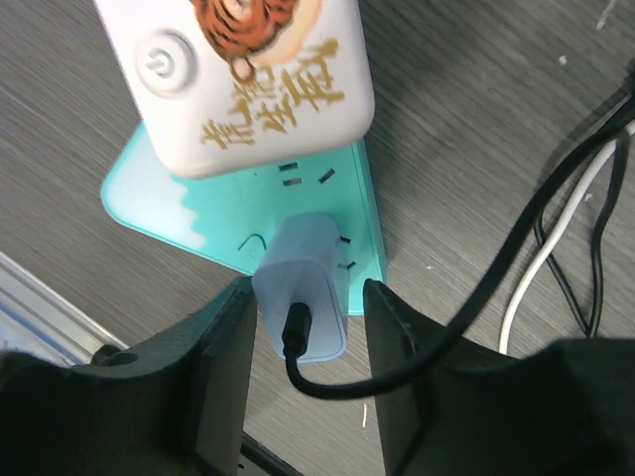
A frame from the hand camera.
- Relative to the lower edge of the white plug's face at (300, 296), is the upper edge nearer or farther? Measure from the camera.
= nearer
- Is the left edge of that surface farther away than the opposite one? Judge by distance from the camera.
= yep
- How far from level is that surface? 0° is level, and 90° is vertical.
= 14 degrees
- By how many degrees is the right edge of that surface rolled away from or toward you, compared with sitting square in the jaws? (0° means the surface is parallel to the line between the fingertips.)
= toward me by 5 degrees
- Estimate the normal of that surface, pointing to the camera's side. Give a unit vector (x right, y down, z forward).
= x=-0.09, y=0.38, z=-0.92
